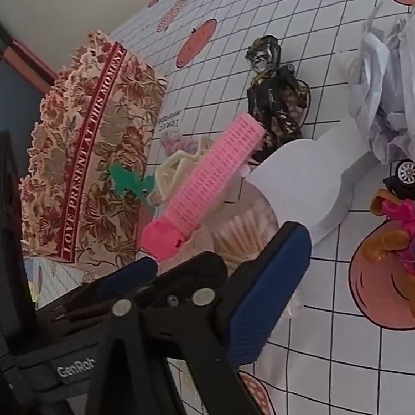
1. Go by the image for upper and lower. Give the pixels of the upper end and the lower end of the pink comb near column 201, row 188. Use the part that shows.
column 255, row 120 and column 154, row 259
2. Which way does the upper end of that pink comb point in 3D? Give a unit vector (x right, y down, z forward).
[0.62, -0.78, 0.01]
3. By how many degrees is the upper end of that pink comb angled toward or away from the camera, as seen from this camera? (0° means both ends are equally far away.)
2° away
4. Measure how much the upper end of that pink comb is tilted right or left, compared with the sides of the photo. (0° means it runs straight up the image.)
36° right
